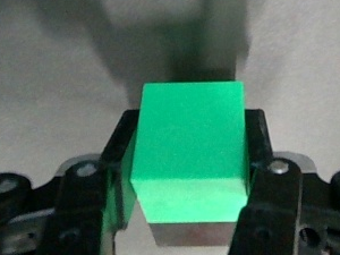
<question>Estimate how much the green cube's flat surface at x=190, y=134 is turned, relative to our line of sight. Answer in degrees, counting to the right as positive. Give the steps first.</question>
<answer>Normal (right, down, forward): [-0.09, -0.49, -0.87]
Result: -4</answer>
